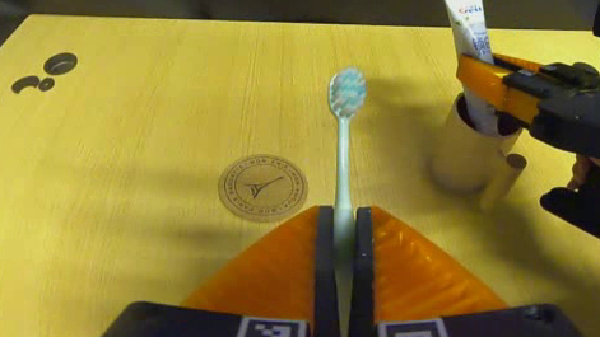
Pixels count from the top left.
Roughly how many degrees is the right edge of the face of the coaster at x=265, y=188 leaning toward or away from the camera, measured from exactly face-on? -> 0°.
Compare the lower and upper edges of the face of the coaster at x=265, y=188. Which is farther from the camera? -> Upper.
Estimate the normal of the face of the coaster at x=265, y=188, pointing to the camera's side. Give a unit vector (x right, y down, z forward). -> [0.06, -0.58, -0.81]
